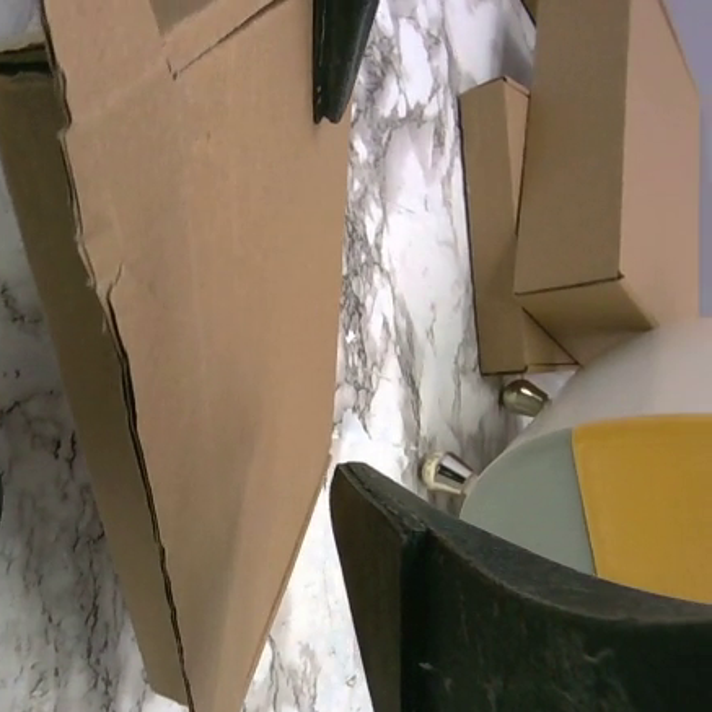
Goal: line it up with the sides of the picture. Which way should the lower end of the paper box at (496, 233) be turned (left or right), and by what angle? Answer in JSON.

{"turn": "left", "degrees": 1}

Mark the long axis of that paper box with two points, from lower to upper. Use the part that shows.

(498, 374) and (493, 80)

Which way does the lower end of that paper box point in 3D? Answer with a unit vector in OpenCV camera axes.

x=0.02, y=1.00, z=-0.05

